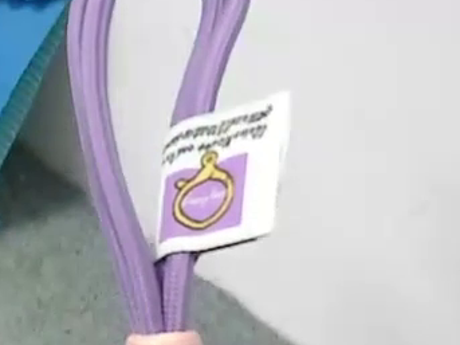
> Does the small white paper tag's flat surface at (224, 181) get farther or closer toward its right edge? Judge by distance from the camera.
Closer.
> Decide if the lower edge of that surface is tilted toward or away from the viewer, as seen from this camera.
Toward the viewer.
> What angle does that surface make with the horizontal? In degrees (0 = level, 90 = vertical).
52 deg.
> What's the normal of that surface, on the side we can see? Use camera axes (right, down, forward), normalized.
x=-0.47, y=-0.31, z=-0.83
